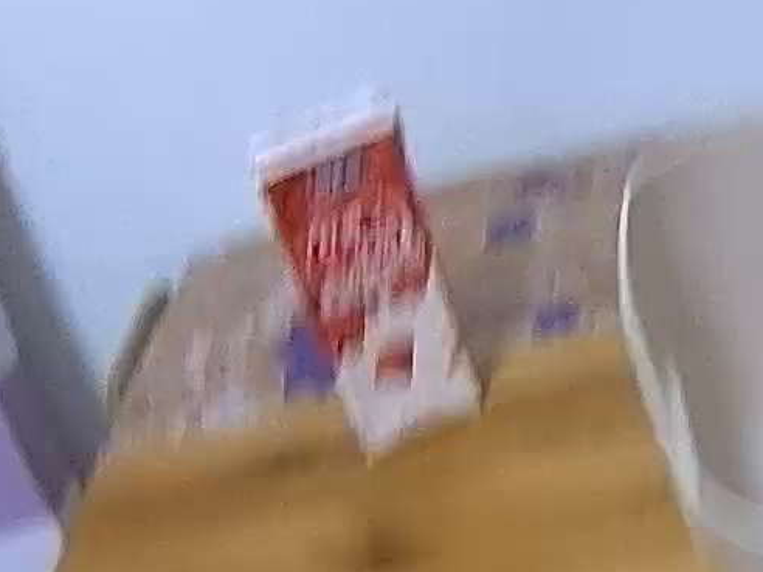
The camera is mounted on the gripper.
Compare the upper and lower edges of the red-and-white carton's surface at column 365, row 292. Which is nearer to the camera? Upper.
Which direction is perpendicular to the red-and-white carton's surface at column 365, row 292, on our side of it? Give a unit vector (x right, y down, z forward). x=0.21, y=0.41, z=-0.89
